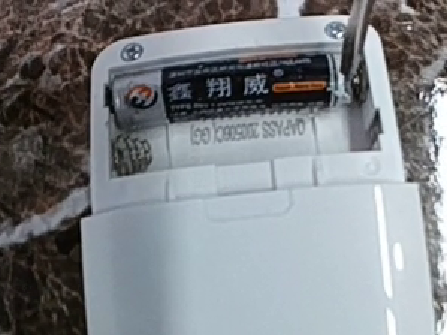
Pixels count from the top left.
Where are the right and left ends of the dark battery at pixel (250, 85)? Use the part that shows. (338, 80) and (162, 96)
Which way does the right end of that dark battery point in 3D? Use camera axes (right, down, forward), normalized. x=0.99, y=-0.11, z=-0.05
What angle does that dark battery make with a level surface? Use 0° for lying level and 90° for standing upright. 1 deg
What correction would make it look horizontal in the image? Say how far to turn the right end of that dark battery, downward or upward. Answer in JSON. {"turn": "down", "degrees": 5}
